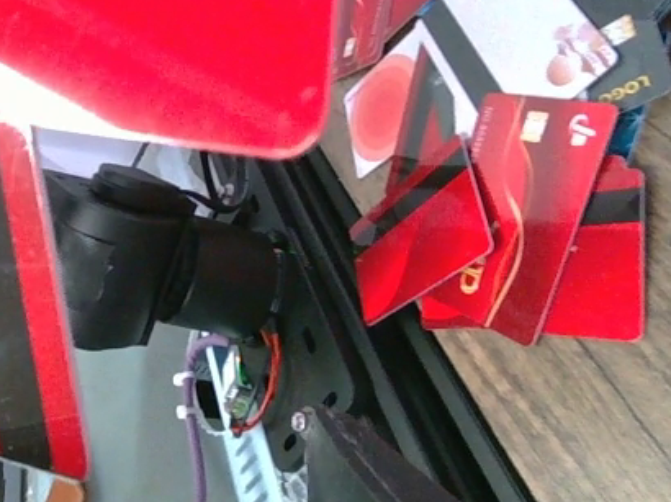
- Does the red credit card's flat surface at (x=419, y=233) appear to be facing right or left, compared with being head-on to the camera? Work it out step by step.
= Normal (right, down, forward): (-0.85, -0.17, -0.51)
Result: Left
